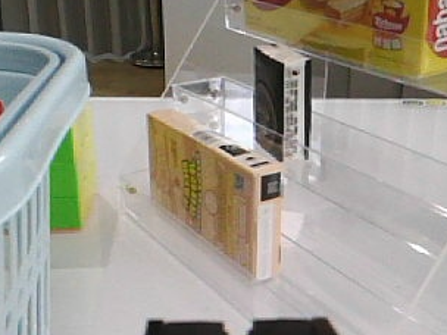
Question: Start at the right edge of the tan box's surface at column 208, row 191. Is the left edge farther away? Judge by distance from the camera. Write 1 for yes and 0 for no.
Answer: 1

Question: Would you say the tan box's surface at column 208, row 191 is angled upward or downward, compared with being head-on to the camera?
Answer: Down

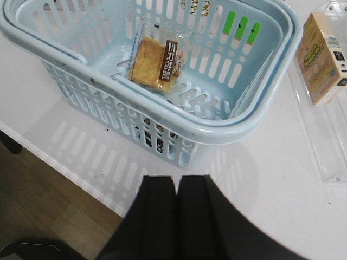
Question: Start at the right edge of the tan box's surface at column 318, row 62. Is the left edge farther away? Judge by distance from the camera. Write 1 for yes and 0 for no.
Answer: 1

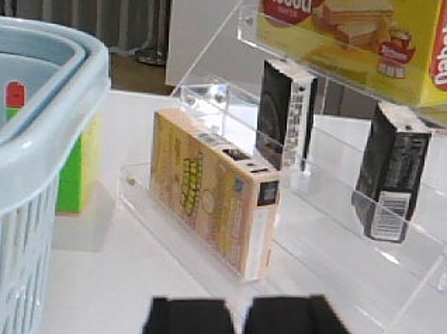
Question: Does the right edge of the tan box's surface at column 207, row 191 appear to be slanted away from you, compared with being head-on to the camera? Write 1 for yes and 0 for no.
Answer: 0

